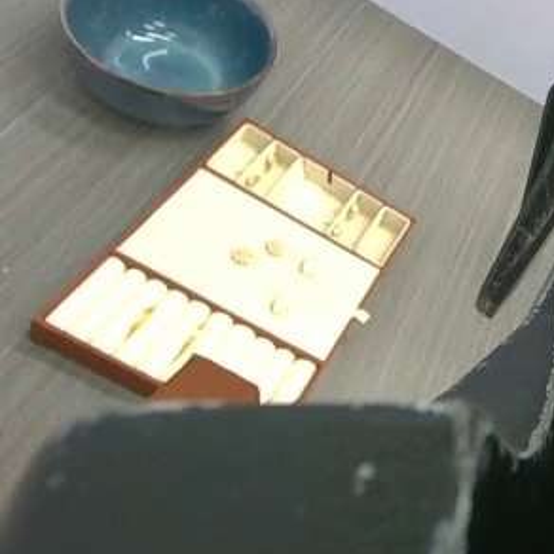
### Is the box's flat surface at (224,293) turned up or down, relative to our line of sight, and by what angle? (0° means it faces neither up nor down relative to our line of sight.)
up by 28 degrees

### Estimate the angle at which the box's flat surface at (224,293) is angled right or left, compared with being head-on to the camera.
right by 10 degrees

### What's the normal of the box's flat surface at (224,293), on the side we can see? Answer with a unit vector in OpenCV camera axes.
(0.20, -0.49, -0.85)

